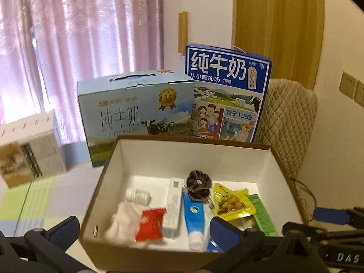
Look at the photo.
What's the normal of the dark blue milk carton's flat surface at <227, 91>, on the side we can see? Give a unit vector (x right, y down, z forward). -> (-0.23, 0.50, -0.84)
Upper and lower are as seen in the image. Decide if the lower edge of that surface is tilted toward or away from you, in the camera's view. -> Away from me
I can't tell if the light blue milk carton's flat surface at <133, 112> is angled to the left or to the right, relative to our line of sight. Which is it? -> To the right
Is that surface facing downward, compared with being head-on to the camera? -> Yes
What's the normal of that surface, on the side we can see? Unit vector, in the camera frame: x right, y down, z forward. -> (0.44, 0.52, -0.74)
